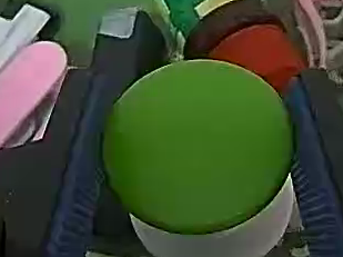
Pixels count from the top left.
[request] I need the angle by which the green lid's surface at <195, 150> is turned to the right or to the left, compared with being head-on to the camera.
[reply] left by 7°
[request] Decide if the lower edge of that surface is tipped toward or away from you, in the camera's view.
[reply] toward
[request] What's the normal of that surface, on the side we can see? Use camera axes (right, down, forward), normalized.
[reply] [-0.14, -0.38, -0.91]
